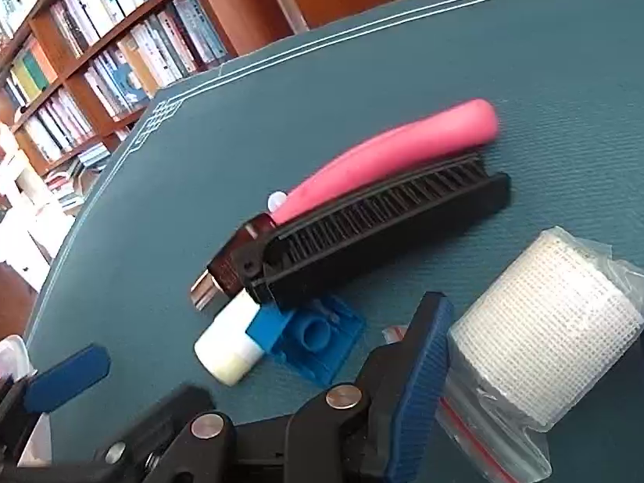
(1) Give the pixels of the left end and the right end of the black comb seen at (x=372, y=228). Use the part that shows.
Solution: (x=242, y=289) and (x=505, y=169)
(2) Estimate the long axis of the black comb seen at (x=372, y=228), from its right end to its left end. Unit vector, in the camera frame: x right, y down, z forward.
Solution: [-0.90, 0.41, -0.13]
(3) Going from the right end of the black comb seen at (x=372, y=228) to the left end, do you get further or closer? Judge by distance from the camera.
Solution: closer
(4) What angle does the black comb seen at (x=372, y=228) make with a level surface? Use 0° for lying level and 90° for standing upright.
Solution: 19 degrees
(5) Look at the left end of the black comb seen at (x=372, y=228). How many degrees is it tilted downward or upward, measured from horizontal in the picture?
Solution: 25 degrees downward
